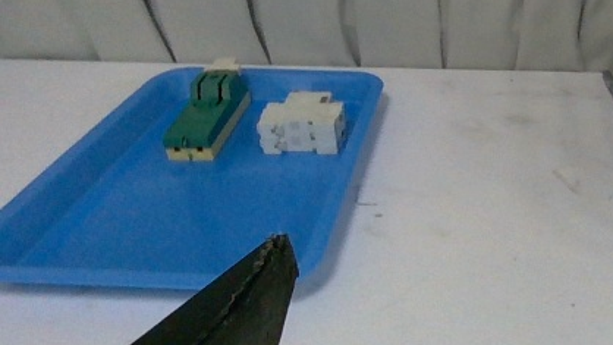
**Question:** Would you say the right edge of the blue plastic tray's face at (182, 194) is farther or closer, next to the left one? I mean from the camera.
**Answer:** Closer

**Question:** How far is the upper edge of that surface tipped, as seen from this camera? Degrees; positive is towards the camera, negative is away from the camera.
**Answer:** -53

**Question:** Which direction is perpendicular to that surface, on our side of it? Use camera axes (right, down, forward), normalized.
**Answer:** [-0.14, -0.79, -0.59]

